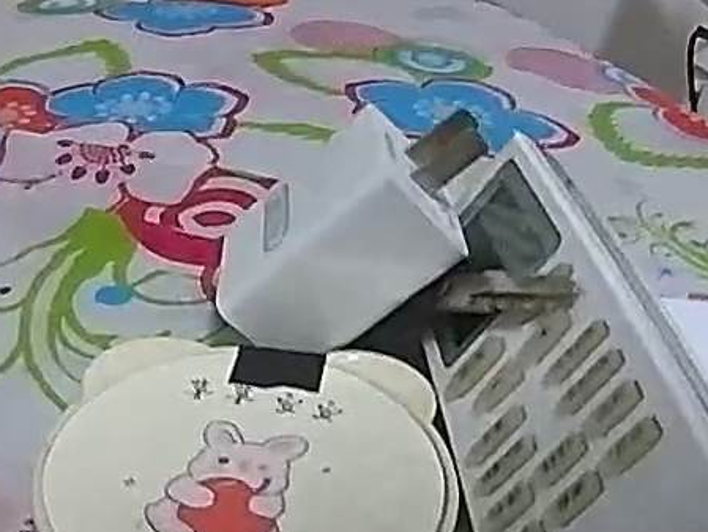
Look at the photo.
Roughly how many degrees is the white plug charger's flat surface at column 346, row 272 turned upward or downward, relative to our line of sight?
Down by 25 degrees

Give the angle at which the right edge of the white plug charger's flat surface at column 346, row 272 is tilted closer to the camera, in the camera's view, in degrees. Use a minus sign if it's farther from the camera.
-1

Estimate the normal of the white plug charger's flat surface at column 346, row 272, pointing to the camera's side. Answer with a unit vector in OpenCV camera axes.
[0.03, 0.41, -0.91]

